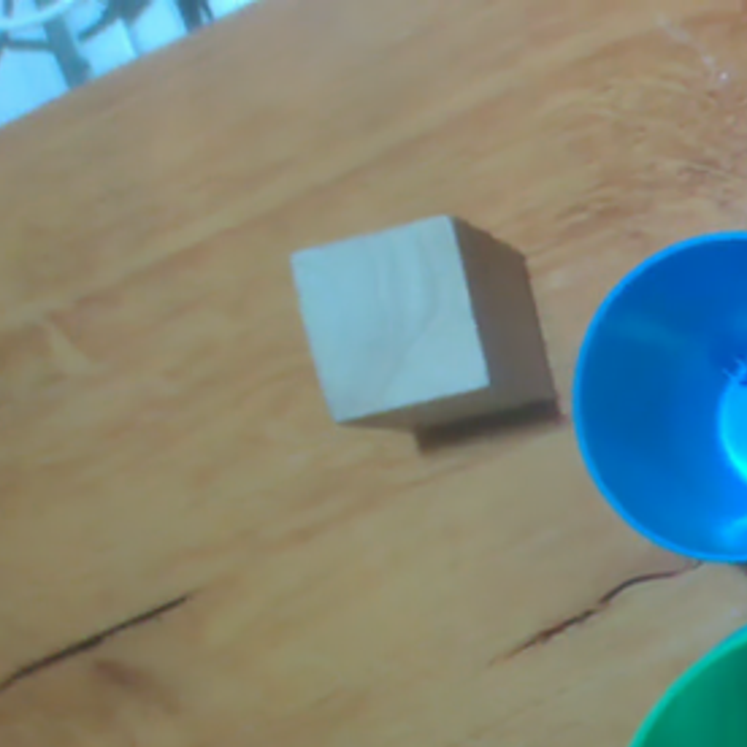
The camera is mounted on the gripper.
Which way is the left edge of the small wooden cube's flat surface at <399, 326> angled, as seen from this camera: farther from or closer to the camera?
Farther from the camera
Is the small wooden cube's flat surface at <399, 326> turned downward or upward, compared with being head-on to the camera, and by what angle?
7° upward
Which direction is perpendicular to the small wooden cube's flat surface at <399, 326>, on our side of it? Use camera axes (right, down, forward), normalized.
[-0.45, -0.08, -0.89]
